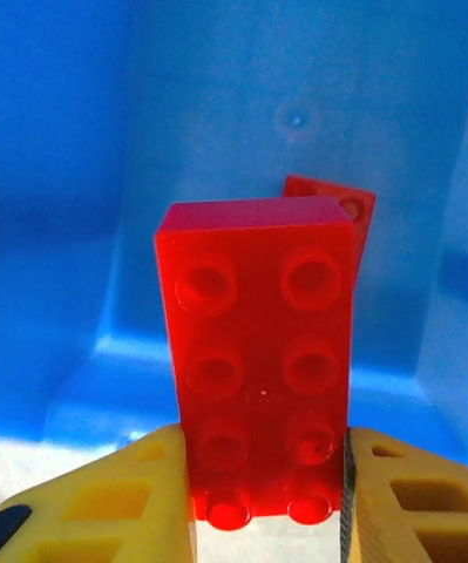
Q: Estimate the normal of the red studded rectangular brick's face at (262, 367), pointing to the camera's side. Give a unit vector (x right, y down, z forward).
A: [-0.02, 0.36, -0.93]
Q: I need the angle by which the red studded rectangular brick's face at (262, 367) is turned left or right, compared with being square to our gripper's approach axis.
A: 3° right
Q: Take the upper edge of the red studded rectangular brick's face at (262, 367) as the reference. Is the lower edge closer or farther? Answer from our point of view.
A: farther
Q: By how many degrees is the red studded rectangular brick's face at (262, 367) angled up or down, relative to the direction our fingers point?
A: 5° up
